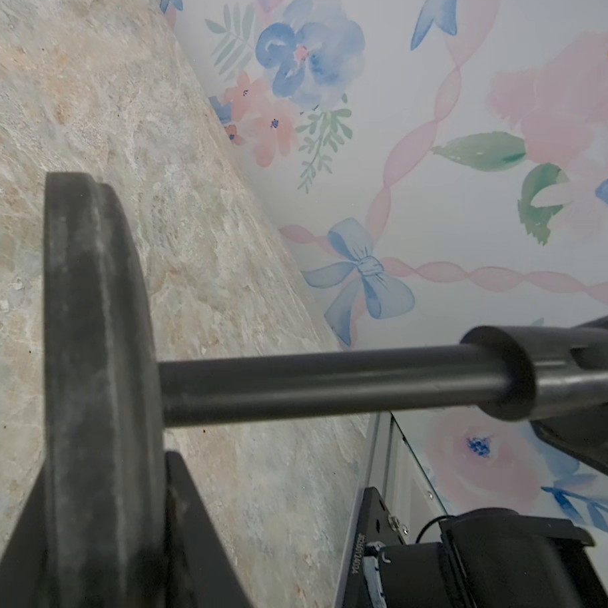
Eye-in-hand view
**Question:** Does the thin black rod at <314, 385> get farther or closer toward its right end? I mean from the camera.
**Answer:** farther

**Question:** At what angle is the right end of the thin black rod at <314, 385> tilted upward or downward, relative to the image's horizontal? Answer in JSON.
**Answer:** {"direction": "up", "degrees": 5}

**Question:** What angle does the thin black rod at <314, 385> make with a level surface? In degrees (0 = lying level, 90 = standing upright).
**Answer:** 41 degrees

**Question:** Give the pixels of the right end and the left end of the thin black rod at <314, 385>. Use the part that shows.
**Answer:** <510, 370> and <161, 398>

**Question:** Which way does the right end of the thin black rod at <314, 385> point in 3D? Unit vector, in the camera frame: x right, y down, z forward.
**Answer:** x=0.89, y=-0.09, z=0.45

